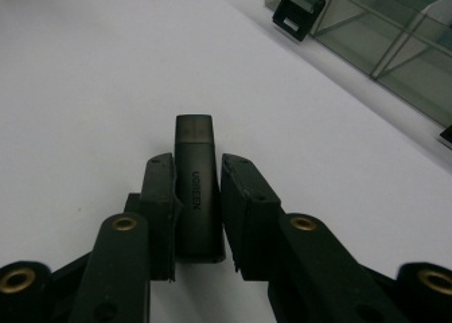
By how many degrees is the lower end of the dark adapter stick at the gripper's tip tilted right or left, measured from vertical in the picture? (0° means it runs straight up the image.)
Right by 3 degrees.

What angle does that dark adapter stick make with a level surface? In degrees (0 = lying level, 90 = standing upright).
6 degrees.

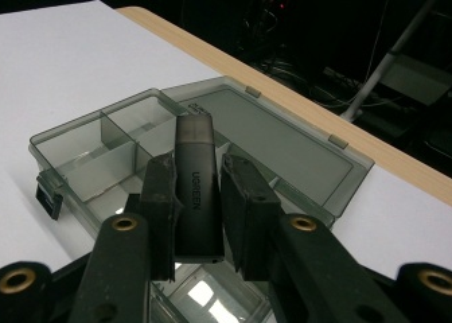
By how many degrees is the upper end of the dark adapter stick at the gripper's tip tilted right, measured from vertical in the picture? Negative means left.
-4

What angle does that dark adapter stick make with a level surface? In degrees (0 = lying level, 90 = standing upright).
21 degrees.

